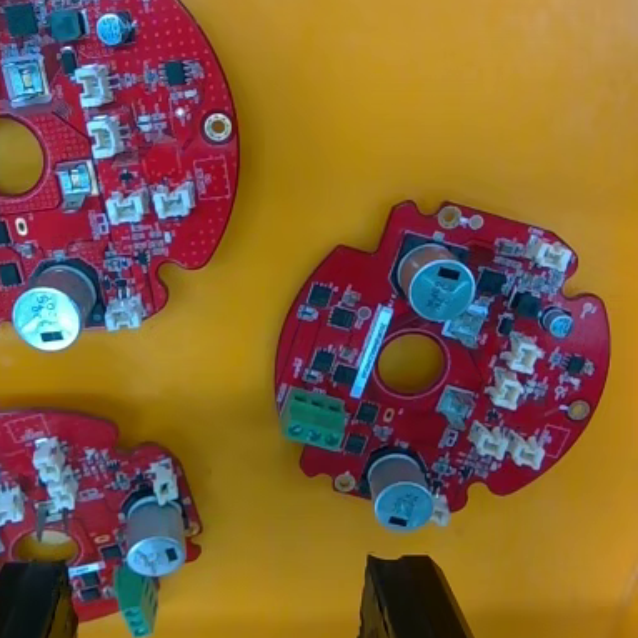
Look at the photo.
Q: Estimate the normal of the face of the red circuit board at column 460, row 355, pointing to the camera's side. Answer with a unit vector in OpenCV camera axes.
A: x=0.07, y=0.38, z=-0.92
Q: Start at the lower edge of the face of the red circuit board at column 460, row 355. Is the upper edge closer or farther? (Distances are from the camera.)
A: Closer
